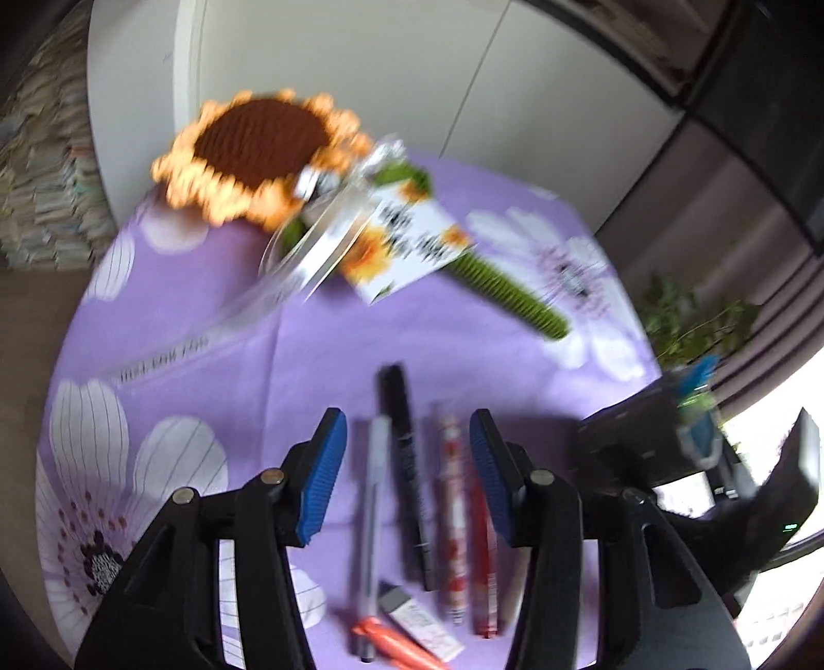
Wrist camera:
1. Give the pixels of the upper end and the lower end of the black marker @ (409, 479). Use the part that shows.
(391, 365) and (430, 591)
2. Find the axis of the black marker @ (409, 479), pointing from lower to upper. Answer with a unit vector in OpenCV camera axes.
x=-0.16, y=-0.85, z=0.51
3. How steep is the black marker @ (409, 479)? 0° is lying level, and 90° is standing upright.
0 degrees.
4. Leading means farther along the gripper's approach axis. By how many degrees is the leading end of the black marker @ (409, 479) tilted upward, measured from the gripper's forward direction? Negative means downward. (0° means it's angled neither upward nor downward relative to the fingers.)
44
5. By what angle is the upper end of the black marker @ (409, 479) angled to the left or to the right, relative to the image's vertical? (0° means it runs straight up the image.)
To the left by 10 degrees.
